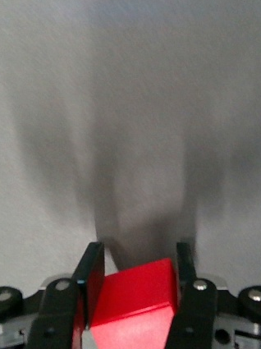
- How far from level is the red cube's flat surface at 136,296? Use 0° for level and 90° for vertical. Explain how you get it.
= Normal (right, down, forward): [-0.28, -0.90, -0.34]
Up: [0.00, 0.29, -0.96]
Result: 86 degrees
